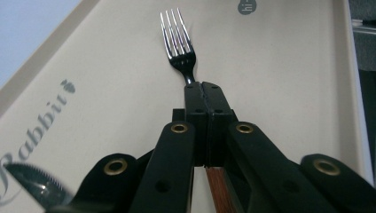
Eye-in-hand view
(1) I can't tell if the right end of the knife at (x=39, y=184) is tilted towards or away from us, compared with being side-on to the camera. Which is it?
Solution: Towards
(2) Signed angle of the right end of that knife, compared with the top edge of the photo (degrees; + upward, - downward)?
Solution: -37
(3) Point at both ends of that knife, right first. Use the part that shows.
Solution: (x=66, y=205) and (x=9, y=162)
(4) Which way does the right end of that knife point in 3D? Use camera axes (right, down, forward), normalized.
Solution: [0.88, 0.35, -0.32]
